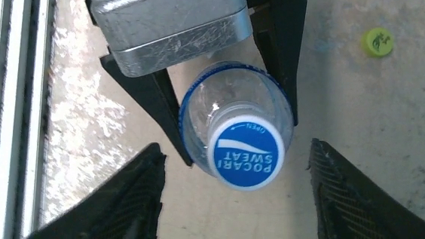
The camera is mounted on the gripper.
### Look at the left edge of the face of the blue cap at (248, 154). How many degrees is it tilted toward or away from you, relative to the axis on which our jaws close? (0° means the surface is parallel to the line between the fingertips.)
toward by 2 degrees

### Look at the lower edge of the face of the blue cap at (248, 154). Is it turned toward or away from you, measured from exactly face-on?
away

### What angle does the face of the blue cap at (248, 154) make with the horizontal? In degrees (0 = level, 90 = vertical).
15 degrees

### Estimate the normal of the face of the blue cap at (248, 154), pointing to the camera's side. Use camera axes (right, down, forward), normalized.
x=-0.06, y=0.29, z=-0.96

